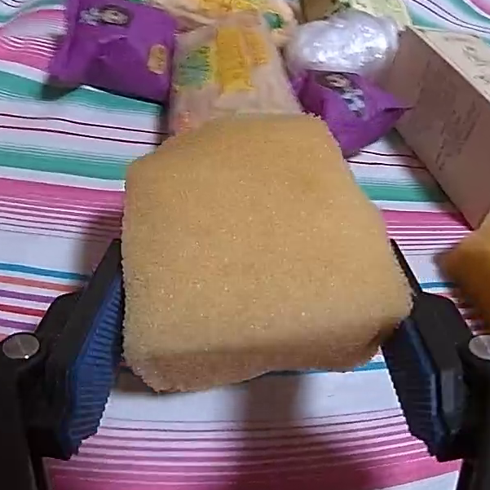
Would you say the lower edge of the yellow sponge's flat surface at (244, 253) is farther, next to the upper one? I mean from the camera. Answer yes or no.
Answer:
No
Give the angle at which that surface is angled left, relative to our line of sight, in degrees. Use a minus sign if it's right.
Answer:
8
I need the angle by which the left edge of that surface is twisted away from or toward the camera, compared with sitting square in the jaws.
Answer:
6 degrees away from the camera
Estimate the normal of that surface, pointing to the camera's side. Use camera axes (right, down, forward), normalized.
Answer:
(-0.11, -0.58, -0.81)
